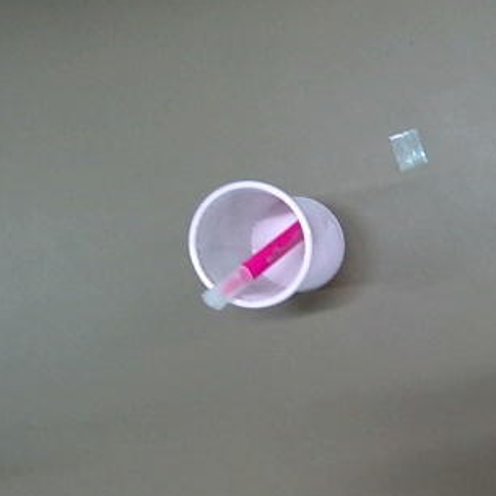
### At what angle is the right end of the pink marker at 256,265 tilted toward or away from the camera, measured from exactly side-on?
13° away

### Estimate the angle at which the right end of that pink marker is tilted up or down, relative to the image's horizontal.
39° up

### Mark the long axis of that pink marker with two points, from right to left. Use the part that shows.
303,227 and 208,304

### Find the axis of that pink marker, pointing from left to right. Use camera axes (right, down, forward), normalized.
[0.74, -0.63, 0.24]

